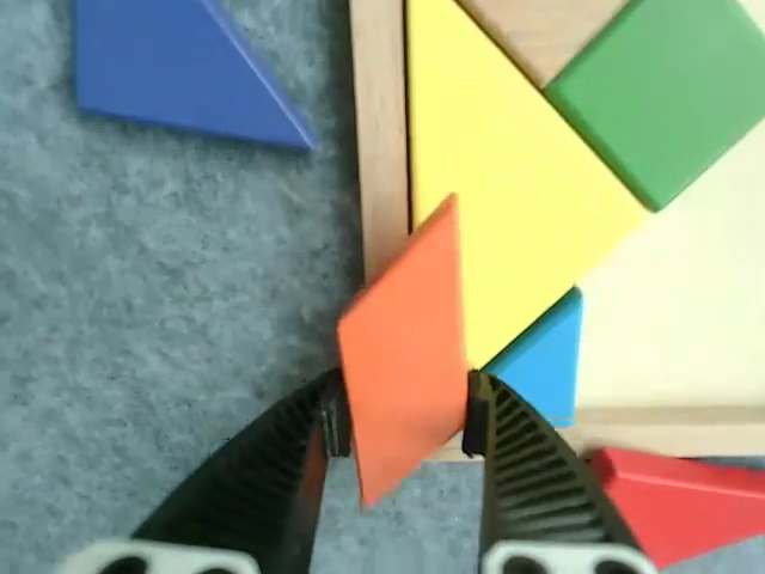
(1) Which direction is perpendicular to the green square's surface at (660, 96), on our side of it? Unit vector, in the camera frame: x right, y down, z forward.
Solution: x=-0.01, y=0.30, z=-0.95
